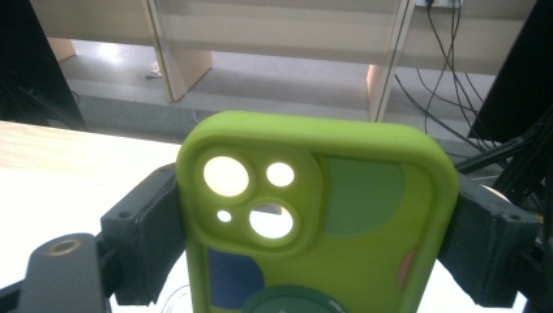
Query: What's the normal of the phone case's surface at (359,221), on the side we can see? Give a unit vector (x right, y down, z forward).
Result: x=-0.09, y=0.31, z=-0.95
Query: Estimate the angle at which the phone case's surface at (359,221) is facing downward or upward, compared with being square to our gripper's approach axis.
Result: 0°
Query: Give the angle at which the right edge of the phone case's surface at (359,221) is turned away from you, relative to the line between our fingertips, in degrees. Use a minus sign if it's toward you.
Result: -6
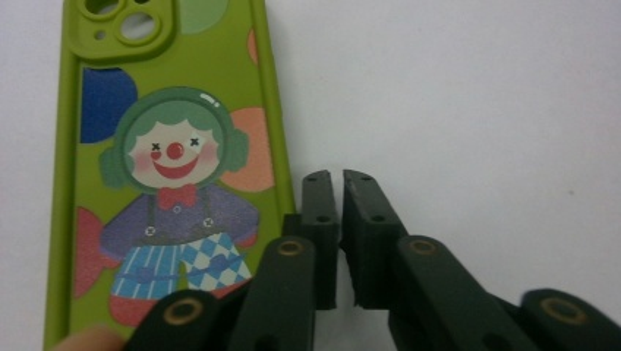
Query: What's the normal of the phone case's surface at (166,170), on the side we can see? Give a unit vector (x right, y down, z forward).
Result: x=0.02, y=-0.26, z=-0.97
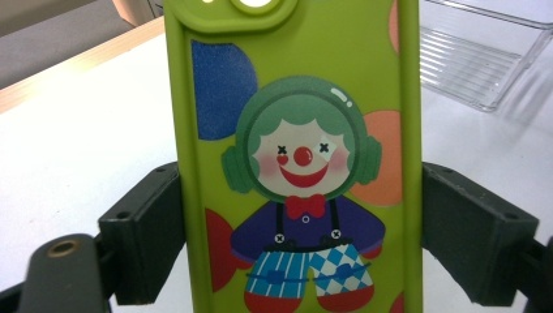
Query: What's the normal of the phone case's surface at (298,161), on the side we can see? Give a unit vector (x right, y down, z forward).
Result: x=0.02, y=0.12, z=-0.99
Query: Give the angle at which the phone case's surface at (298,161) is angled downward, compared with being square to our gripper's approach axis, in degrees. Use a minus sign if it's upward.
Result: -11
